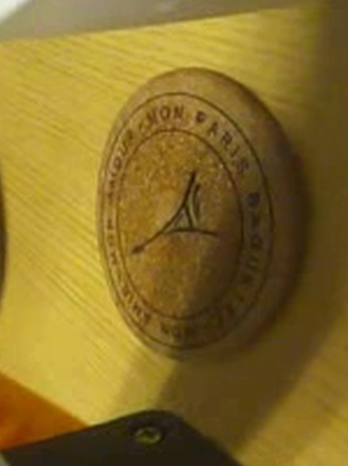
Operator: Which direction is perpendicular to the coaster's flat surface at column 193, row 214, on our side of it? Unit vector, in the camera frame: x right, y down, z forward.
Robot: [-0.80, 0.18, -0.58]
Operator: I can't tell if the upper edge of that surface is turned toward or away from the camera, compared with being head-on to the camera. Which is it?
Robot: toward the camera
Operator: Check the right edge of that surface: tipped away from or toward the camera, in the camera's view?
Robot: toward the camera
